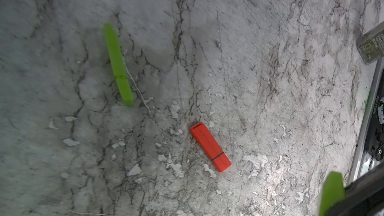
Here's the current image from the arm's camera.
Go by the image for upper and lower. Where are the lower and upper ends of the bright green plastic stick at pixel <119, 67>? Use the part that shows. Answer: <129, 106> and <107, 23>
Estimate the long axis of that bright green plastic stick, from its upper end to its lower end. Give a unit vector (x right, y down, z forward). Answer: [0.14, 0.95, -0.29]
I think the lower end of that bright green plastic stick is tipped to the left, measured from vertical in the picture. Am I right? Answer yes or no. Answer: No
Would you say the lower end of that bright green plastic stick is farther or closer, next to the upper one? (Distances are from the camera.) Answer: Closer
